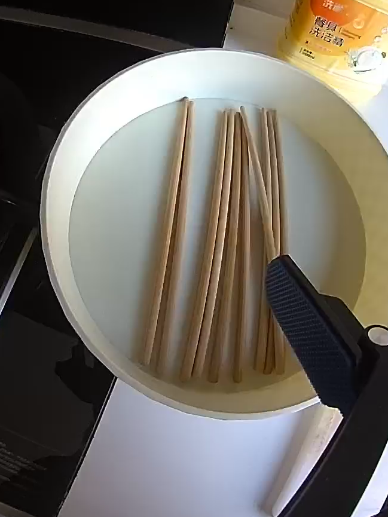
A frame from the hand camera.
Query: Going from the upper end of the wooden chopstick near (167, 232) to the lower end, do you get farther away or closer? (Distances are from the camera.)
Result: Closer
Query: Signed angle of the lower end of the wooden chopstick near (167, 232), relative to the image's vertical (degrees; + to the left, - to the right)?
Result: 9
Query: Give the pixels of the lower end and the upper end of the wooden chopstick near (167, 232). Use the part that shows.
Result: (144, 365) and (184, 98)
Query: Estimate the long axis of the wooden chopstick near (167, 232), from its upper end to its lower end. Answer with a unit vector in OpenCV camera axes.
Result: x=-0.11, y=0.96, z=-0.27
